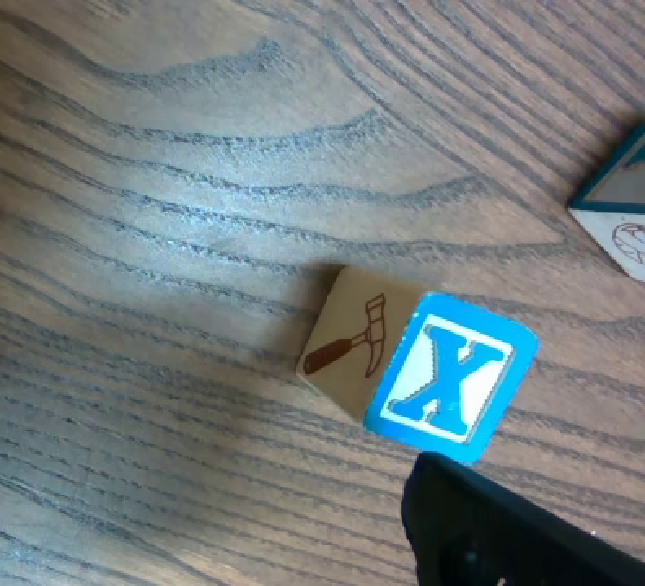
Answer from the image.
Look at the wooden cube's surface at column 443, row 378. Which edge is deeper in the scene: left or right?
The right edge.

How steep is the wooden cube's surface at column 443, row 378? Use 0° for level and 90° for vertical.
2°.

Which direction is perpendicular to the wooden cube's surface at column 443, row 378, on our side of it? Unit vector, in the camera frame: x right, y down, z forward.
[0.43, 0.19, -0.88]

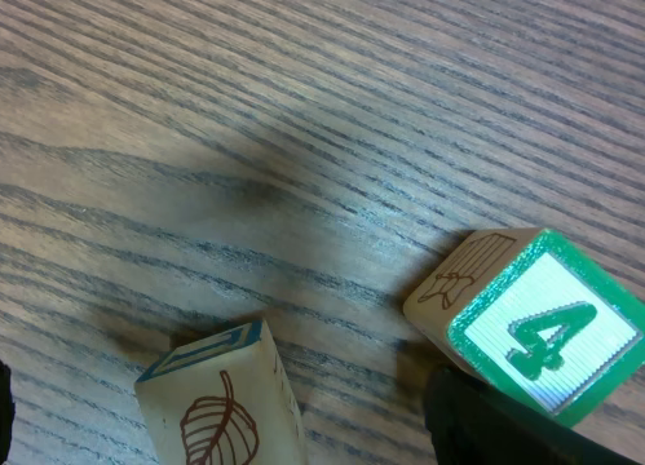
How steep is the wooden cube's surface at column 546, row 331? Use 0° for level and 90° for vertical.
2°.

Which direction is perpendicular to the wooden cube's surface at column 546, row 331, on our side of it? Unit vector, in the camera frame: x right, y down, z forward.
[0.06, -0.01, -1.00]

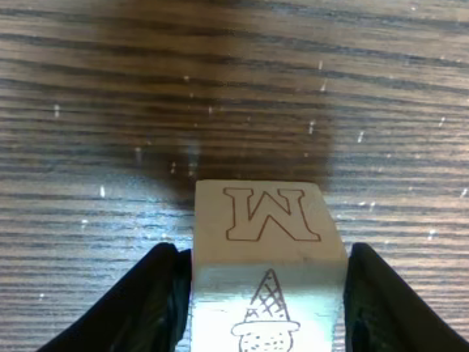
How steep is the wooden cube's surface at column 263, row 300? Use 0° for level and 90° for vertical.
4°.

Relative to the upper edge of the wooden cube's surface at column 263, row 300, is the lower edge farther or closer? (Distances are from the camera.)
Farther.

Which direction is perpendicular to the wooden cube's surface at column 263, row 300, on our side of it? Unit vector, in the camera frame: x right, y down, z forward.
[0.04, 0.43, -0.90]

